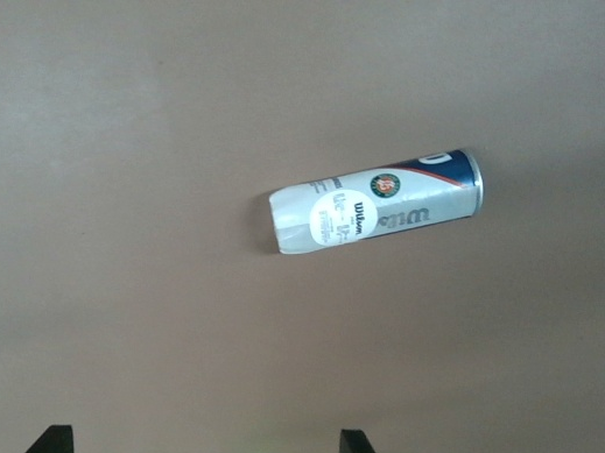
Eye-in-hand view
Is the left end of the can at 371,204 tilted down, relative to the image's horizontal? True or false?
true
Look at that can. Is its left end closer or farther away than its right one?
closer
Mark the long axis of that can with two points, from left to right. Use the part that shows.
274,226 and 482,179
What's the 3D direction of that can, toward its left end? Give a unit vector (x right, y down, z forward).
x=-0.97, y=0.21, z=-0.08
